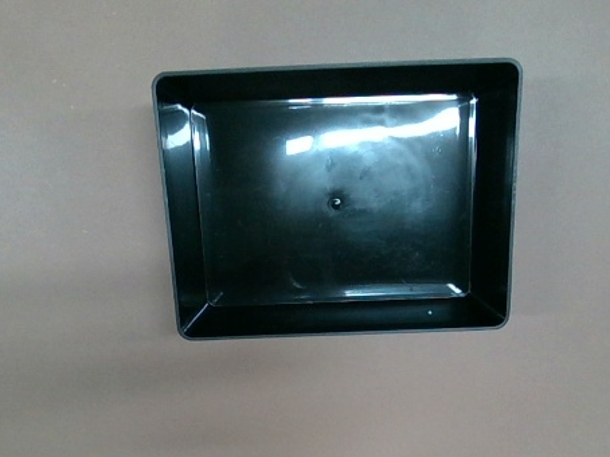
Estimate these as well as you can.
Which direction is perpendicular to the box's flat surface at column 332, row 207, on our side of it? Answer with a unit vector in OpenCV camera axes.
[-0.03, 0.07, -1.00]
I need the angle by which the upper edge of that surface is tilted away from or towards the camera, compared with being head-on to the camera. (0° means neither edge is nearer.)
2 deg towards the camera
